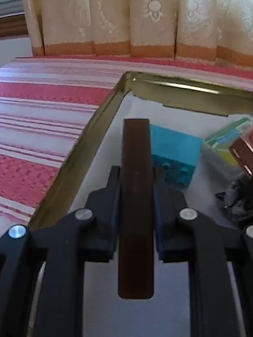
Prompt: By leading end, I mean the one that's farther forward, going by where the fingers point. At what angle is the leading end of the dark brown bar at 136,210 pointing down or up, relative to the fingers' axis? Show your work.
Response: Ends: upper 137,119; lower 135,299
Axis, lower to upper (right, down, forward): (0.03, -0.91, 0.41)
Fingers: (0.03, -0.48, 0.88)
Result: 37 degrees up

